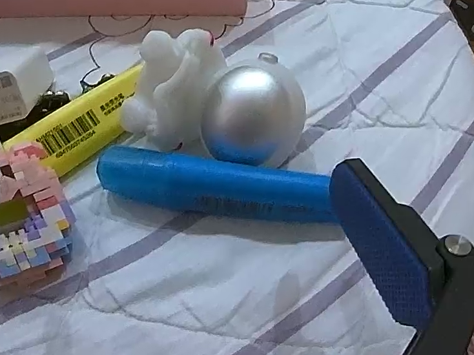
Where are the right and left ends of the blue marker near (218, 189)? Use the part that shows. (341, 203) and (96, 166)
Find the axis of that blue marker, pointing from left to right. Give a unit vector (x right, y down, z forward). x=0.99, y=0.15, z=0.04
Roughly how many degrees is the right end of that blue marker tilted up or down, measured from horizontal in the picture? down by 9°
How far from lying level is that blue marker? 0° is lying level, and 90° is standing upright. 3°
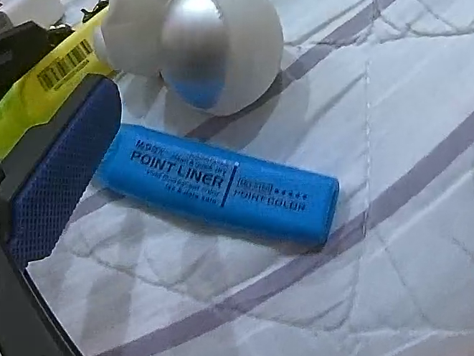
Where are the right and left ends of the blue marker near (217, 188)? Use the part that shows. (333, 216) and (104, 150)
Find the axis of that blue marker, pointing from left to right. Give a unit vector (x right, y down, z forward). x=0.89, y=0.23, z=-0.39
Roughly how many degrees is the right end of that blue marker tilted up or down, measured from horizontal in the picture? down by 16°
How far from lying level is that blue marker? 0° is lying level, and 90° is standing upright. 1°
